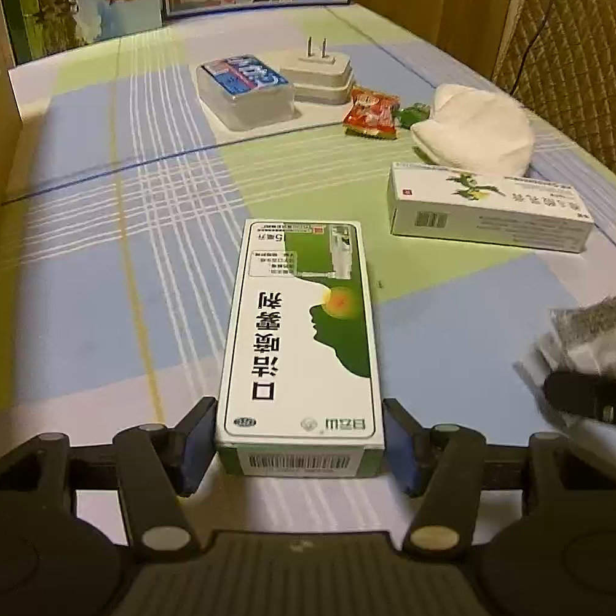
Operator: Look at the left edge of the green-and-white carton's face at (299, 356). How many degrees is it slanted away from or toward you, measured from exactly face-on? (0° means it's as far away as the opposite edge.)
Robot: toward by 1 deg
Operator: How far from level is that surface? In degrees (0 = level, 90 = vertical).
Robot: 2 deg
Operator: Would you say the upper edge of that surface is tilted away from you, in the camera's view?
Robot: yes
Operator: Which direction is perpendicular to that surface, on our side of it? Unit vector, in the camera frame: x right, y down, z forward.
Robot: [0.02, -0.64, -0.77]
